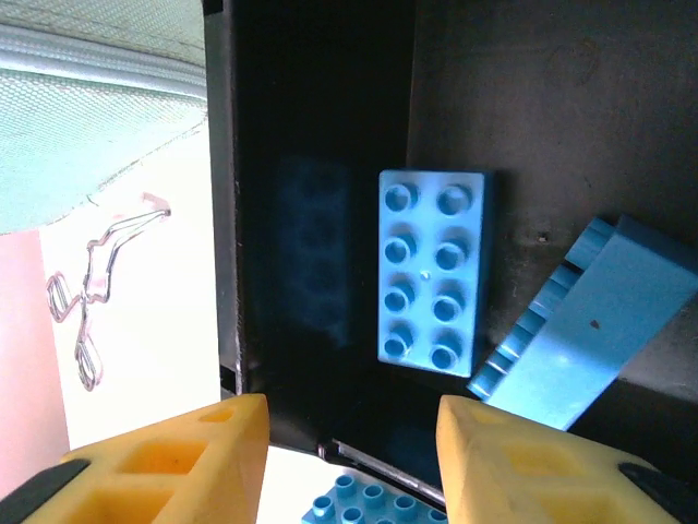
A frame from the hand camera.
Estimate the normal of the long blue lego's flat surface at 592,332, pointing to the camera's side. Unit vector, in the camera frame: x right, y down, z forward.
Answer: [-0.59, 0.15, -0.79]
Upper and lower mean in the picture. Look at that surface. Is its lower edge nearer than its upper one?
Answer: nope
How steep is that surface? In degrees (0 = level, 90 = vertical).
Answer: 3°
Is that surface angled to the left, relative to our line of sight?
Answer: yep
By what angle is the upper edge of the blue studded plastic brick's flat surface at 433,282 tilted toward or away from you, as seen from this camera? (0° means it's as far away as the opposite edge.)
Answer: 16° toward
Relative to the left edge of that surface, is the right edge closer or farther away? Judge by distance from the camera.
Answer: closer
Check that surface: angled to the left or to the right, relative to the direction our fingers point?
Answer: left
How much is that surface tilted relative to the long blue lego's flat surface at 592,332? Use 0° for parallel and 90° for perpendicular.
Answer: 10°
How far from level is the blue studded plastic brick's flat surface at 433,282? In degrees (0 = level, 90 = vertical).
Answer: 9°
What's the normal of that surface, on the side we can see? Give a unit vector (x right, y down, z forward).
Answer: [-0.45, 0.22, -0.86]
